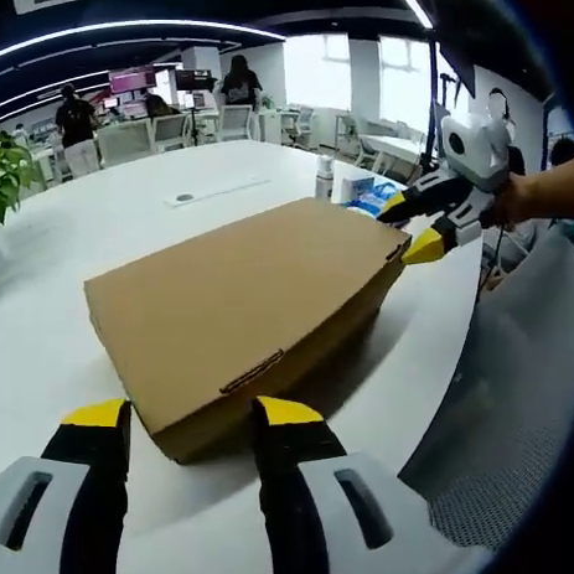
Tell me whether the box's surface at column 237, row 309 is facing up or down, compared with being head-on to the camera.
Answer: up
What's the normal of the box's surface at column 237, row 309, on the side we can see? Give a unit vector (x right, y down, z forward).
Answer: (0.08, -0.78, -0.62)
